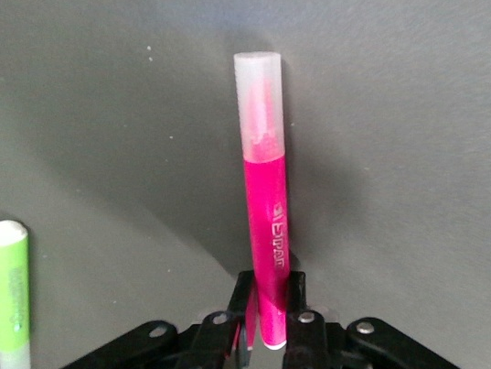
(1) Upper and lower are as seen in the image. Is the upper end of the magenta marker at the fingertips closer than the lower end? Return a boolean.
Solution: True
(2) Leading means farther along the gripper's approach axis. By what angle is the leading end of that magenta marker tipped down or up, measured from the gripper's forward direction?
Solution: Down by 73°
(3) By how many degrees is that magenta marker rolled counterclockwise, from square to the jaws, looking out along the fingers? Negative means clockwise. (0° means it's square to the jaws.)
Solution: 0
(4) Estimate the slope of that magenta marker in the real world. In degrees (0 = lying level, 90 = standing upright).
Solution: 4°
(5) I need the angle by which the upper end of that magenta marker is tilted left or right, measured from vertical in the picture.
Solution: Left by 3°
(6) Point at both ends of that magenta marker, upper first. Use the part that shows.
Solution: (258, 53) and (275, 349)
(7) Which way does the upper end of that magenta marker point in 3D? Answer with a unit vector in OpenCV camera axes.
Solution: x=-0.08, y=-0.92, z=-0.39
